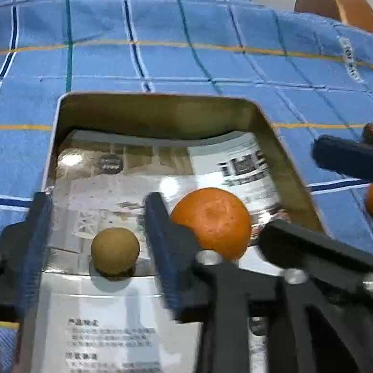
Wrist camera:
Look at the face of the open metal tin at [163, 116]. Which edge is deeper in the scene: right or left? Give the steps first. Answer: Normal (right, down, forward): (0.16, 0.78, -0.61)
Result: the right edge
